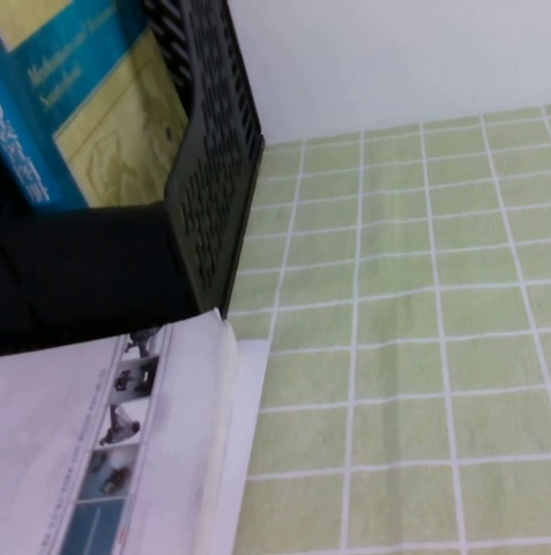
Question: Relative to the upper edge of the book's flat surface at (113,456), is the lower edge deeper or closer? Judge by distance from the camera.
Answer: closer

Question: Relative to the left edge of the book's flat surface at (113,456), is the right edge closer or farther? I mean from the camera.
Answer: closer

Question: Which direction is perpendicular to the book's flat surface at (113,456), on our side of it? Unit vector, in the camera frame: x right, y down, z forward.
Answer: x=-0.26, y=-0.75, z=-0.61

